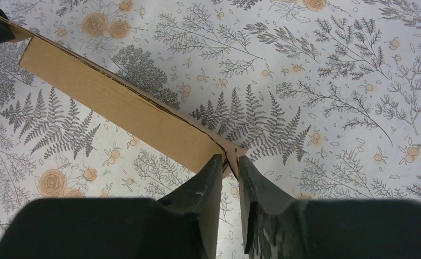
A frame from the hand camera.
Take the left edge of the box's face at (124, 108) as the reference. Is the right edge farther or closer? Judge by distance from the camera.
Closer

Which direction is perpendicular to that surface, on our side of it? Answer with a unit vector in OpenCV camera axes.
[-0.29, 0.06, -0.96]

